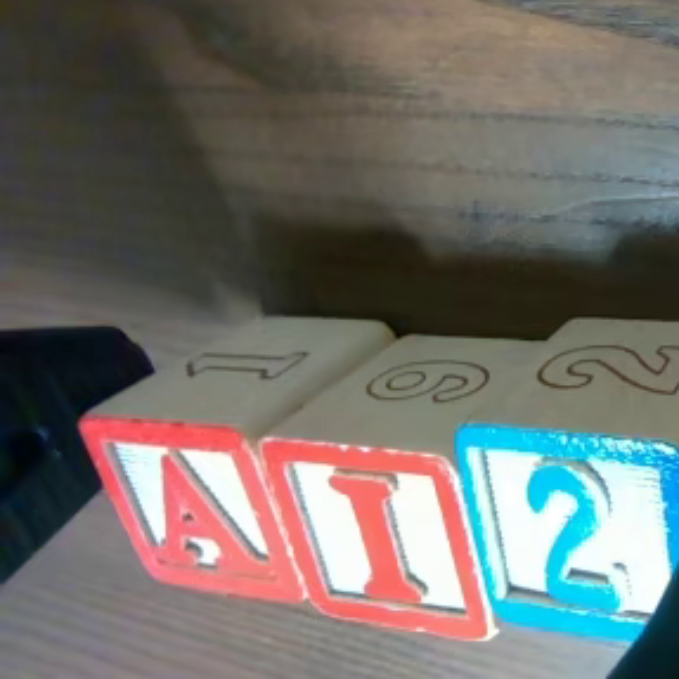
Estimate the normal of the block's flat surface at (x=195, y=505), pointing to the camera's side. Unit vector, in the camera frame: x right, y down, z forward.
[-0.62, 0.43, -0.66]
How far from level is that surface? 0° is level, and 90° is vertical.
2°
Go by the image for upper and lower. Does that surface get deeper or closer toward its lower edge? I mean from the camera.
Deeper
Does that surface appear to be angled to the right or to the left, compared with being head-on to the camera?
Left
